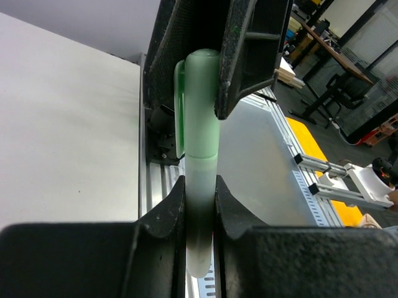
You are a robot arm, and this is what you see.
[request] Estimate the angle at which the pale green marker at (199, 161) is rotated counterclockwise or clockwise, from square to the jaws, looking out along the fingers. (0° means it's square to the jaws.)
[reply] CCW by 1°
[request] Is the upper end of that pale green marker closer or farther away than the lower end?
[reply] Closer
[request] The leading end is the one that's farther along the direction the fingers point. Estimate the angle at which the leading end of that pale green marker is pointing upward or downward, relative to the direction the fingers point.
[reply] Up by 64°
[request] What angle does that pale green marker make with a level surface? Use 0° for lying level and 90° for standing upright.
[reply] 53°
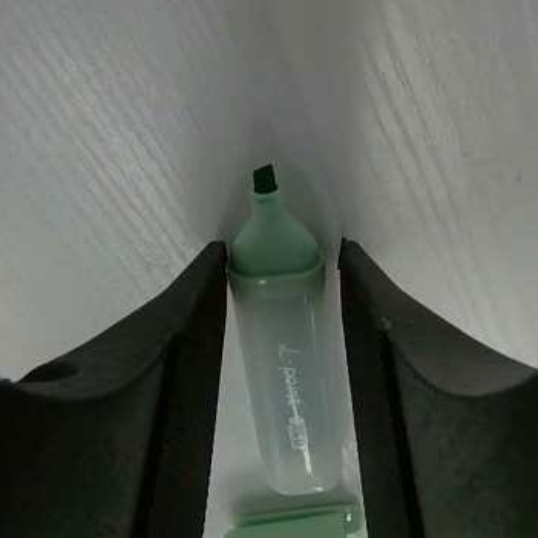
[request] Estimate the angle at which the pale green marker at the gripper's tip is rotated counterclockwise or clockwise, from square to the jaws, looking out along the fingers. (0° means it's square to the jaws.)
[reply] CCW by 6°
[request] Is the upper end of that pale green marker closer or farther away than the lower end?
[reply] Closer
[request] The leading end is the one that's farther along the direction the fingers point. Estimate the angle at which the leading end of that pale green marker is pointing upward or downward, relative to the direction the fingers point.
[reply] Up by 60°
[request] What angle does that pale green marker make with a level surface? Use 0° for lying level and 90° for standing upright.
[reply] 6°
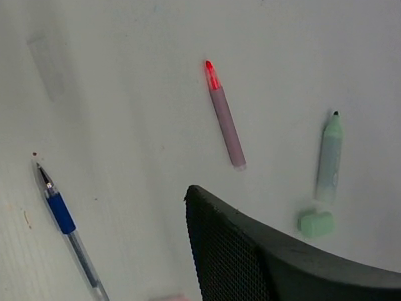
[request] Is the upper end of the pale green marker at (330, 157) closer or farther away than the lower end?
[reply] Farther away
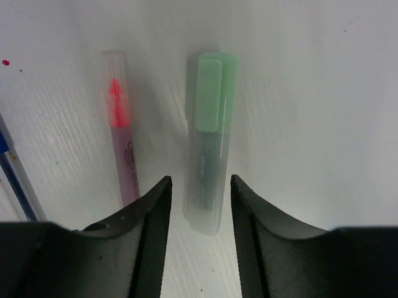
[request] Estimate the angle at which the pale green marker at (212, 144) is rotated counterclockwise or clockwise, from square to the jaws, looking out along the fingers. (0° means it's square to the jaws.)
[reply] CW by 6°
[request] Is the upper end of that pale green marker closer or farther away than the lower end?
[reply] Closer
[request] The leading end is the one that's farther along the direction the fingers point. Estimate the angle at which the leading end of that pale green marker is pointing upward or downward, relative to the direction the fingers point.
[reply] Up by 56°
